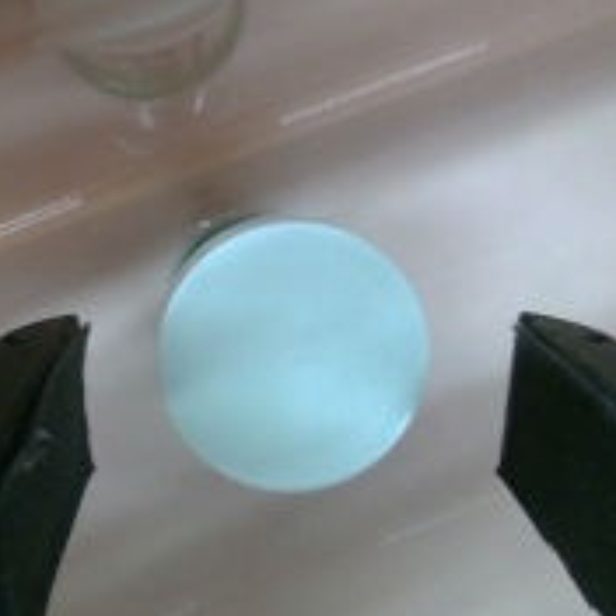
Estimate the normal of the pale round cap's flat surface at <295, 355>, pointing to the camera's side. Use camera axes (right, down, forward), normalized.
[0.16, 0.11, -0.98]
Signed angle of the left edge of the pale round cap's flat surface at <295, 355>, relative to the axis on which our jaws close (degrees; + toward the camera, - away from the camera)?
3
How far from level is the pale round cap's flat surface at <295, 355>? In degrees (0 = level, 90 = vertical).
2 degrees
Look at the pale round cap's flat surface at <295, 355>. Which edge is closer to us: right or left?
the left edge
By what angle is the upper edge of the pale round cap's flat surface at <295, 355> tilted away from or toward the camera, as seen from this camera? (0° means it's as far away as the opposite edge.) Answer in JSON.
{"direction": "toward", "degrees": 10}
